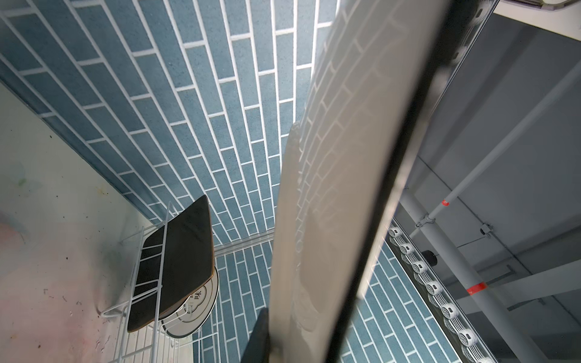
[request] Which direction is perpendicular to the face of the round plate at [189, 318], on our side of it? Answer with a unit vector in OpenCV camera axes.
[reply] (-0.26, -0.69, -0.68)
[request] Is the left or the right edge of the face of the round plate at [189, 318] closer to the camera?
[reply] The right edge.
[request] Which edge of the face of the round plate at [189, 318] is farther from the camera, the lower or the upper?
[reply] The upper edge.
